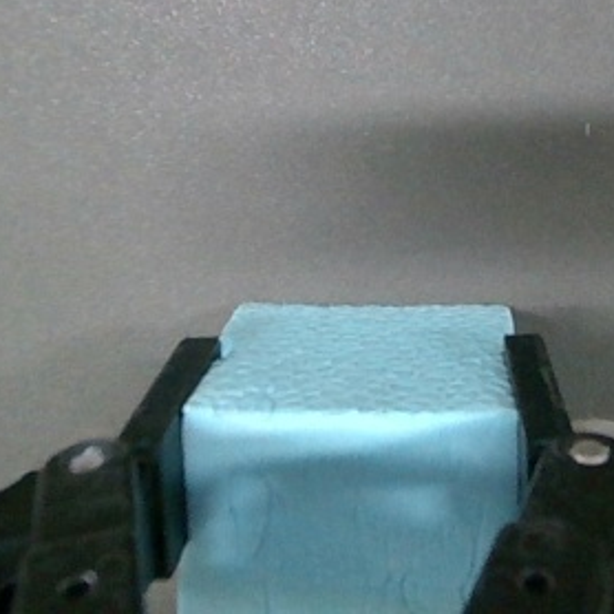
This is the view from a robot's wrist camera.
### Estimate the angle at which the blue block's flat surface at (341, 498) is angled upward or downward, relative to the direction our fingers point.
Down by 1 deg.

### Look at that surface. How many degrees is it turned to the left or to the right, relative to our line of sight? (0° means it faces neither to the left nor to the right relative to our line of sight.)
Left by 6 deg.

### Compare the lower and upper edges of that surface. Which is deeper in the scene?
Lower.

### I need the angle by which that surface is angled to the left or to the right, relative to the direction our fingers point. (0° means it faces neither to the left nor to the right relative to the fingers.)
0 deg.

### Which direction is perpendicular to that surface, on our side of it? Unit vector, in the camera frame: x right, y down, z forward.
[-0.13, 0.35, -0.93]

